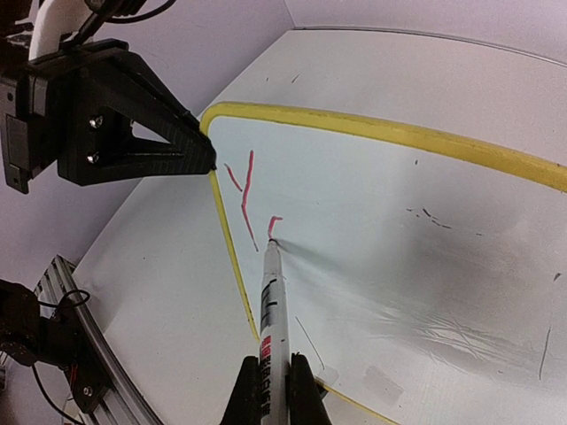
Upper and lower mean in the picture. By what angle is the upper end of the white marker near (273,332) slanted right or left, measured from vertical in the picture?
1 degree left
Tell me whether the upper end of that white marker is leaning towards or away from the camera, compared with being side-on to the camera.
away from the camera
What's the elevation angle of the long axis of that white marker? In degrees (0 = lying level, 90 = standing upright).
27 degrees
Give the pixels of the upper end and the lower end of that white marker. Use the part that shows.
(272,239) and (275,424)
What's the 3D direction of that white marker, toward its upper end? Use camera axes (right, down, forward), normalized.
x=-0.04, y=-0.44, z=0.90
